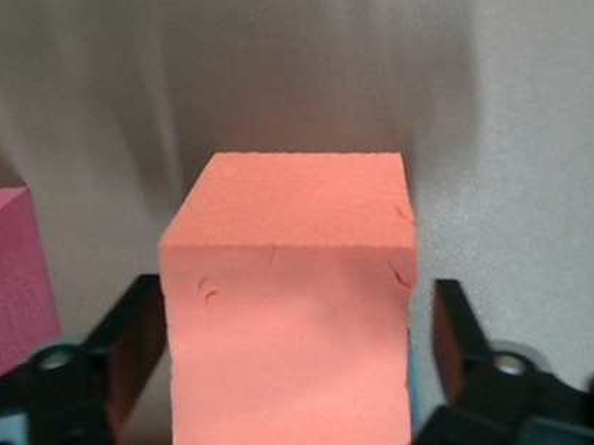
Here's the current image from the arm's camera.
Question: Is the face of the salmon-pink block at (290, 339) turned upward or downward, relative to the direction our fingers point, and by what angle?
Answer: 8 degrees down.

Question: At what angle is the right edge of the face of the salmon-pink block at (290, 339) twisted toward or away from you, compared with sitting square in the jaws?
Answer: 0 degrees.

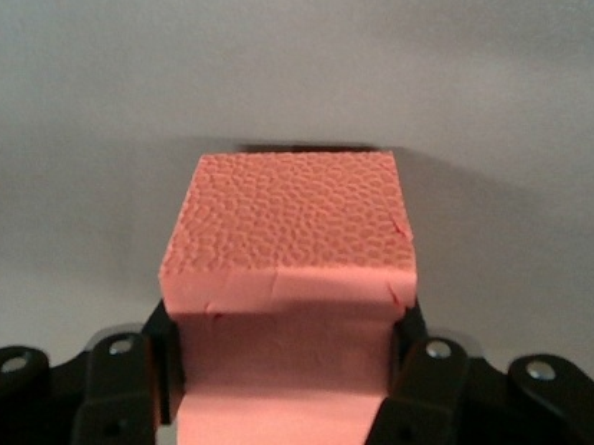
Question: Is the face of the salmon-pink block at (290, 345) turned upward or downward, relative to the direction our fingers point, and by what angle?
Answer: 16 degrees down.

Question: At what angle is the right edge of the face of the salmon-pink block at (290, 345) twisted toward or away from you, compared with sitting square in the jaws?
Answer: 0 degrees.

